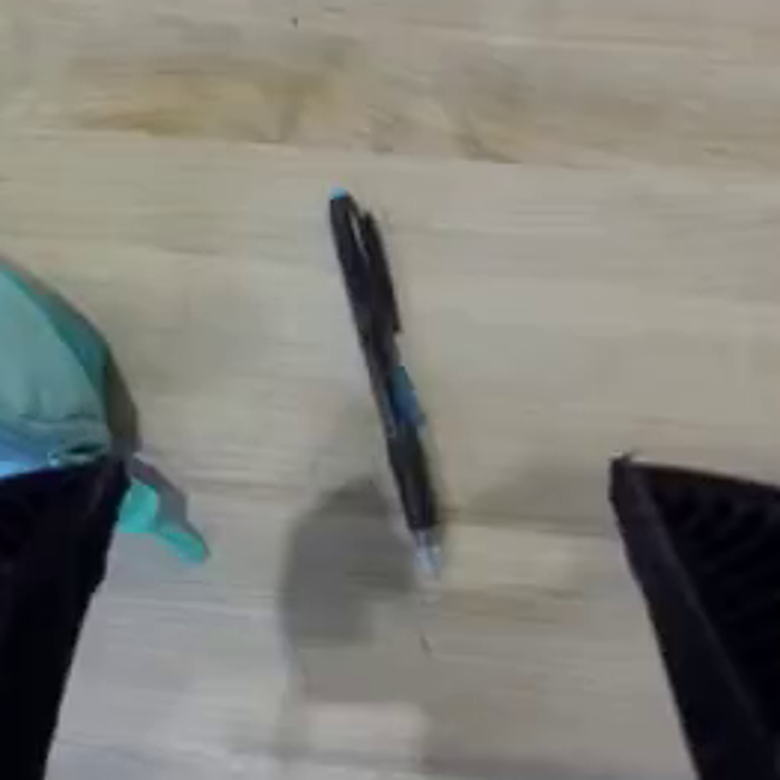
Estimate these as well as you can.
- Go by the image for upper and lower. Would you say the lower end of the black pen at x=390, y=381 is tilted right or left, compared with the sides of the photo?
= right
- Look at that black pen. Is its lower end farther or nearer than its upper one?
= nearer
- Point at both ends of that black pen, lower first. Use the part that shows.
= x=436, y=573 and x=345, y=189
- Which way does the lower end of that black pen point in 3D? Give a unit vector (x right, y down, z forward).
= x=0.23, y=0.96, z=-0.13
